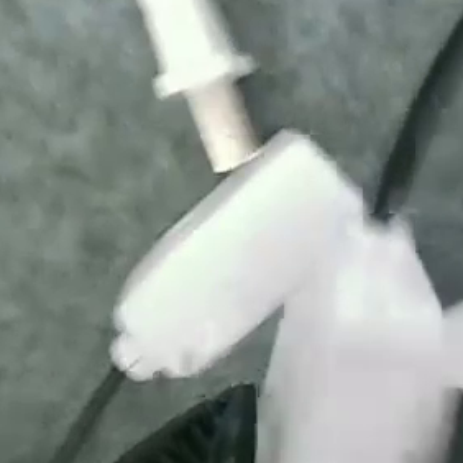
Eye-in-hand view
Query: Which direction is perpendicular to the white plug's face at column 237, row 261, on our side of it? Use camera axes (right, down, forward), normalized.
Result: (0.04, 0.24, -0.97)
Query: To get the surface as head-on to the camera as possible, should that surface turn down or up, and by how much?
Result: Turn it up by 16 degrees
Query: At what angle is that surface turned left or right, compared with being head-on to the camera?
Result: Right by 3 degrees
